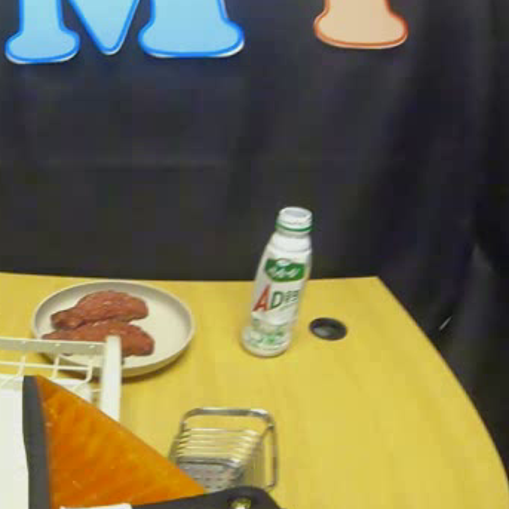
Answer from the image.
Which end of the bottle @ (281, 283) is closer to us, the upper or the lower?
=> upper
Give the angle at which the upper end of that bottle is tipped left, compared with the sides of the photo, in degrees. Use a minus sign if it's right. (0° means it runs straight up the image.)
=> -12
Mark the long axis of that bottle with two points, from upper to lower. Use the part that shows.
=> (295, 207) and (262, 357)
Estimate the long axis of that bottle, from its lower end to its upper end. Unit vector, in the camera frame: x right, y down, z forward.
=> [0.13, -0.93, -0.35]
